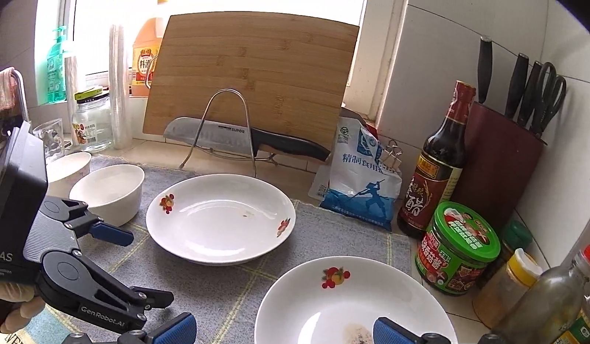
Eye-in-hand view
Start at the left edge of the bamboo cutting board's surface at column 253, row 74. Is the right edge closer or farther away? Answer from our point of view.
closer
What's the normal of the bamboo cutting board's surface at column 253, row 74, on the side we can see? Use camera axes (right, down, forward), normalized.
x=-0.14, y=0.09, z=-0.99
